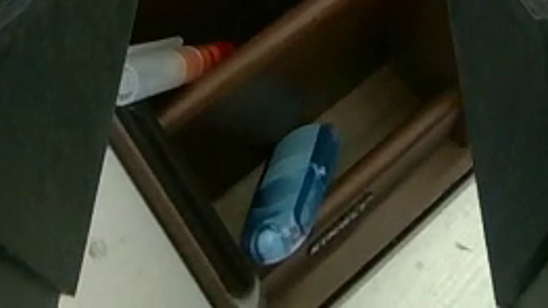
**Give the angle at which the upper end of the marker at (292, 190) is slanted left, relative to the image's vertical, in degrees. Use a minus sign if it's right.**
-23

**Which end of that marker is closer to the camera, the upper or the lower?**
the lower end

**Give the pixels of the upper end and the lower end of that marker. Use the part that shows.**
(322, 121) and (261, 264)

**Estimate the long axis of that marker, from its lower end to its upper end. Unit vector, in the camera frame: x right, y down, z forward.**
(0.23, -0.43, 0.87)

